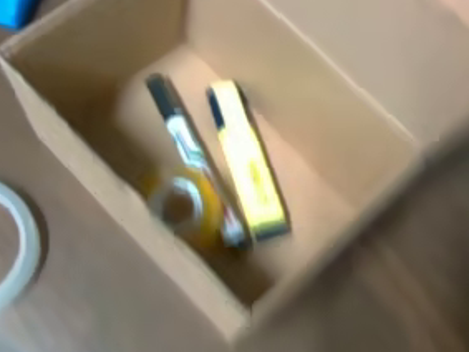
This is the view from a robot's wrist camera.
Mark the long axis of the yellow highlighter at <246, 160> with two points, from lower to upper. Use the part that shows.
<273, 237> and <220, 80>
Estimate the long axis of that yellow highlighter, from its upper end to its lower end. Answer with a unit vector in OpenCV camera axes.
(0.29, 0.89, -0.35)
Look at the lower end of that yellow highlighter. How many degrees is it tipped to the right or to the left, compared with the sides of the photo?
Right by 19 degrees
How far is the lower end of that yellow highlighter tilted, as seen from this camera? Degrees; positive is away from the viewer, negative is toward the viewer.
-22
